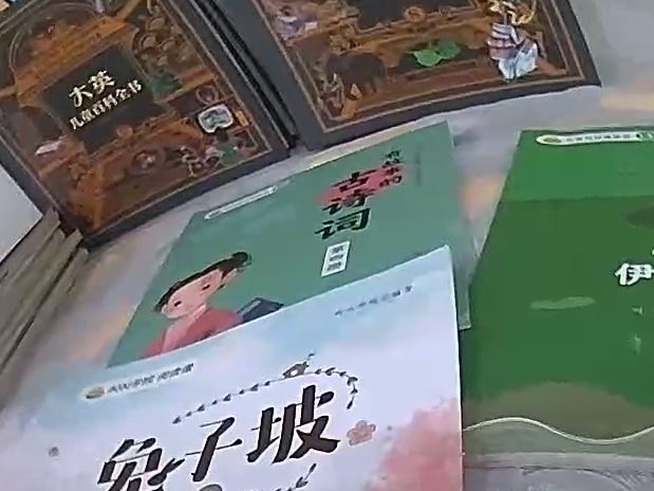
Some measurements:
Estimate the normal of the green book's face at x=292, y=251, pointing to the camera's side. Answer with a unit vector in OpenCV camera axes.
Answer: [-0.43, -0.82, -0.38]
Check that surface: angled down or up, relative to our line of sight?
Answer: up
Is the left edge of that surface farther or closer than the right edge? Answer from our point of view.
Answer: farther
